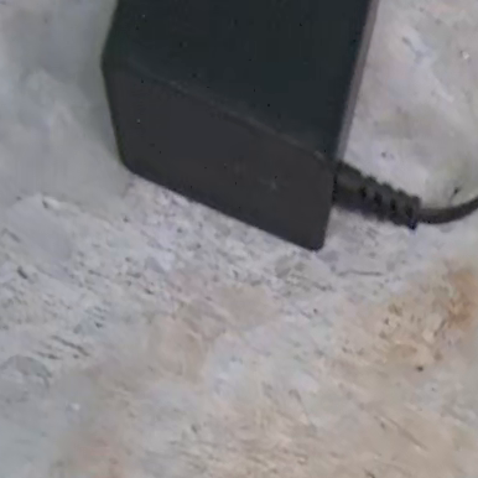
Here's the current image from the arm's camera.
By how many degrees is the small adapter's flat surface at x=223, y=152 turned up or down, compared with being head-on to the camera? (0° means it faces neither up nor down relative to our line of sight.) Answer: 51° down.
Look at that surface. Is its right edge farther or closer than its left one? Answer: Closer.
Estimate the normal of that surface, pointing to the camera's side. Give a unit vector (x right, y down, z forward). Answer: (-0.28, 0.78, -0.56)
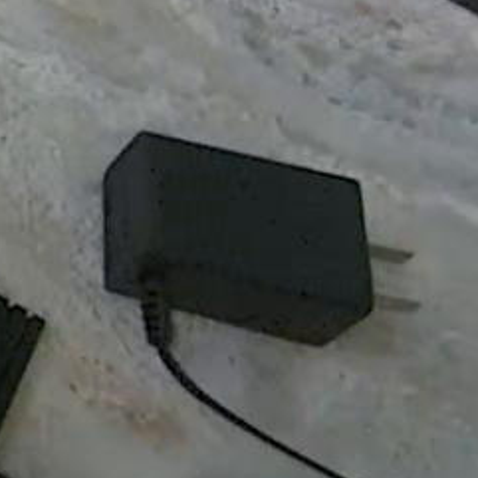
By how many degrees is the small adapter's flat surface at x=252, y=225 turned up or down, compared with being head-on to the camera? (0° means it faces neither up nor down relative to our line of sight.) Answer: 30° up.
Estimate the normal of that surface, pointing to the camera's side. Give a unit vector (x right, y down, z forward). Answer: (0.43, -0.44, -0.79)
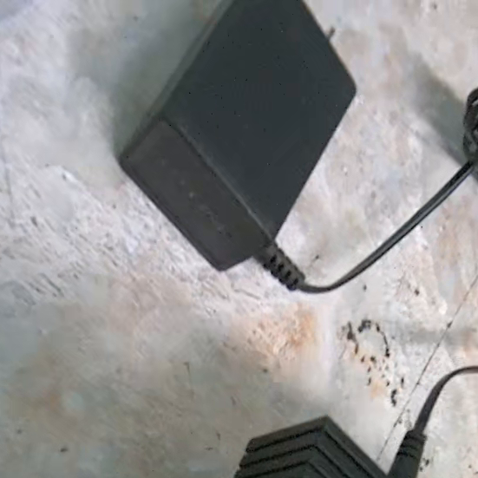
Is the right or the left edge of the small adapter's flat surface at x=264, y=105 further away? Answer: Right.
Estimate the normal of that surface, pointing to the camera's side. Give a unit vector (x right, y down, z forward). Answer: (0.53, -0.27, -0.80)
